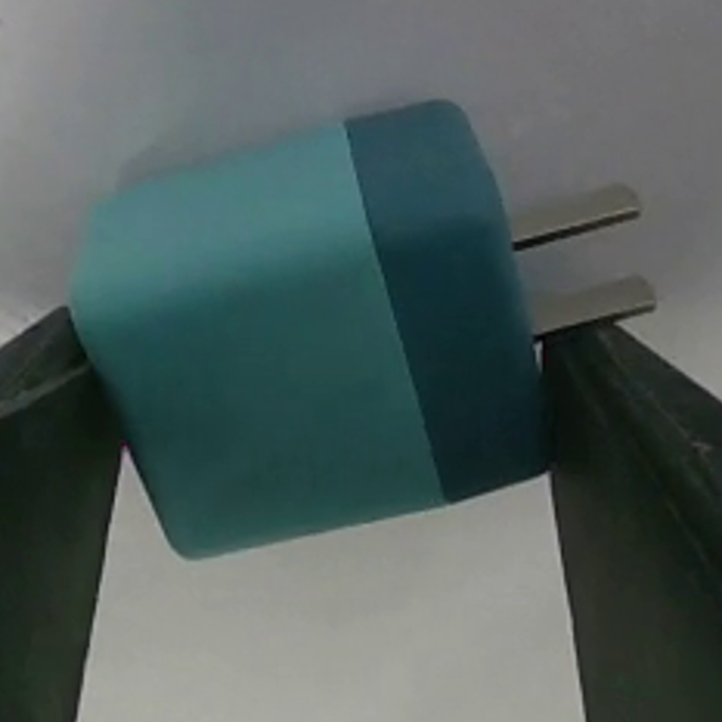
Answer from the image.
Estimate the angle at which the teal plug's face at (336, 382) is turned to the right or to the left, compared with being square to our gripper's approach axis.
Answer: 2 degrees to the right
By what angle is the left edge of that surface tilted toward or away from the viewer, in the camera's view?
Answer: 1 degree toward the viewer
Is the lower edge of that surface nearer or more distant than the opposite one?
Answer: more distant
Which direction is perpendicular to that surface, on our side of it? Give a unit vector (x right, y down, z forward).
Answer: x=0.04, y=0.52, z=-0.85
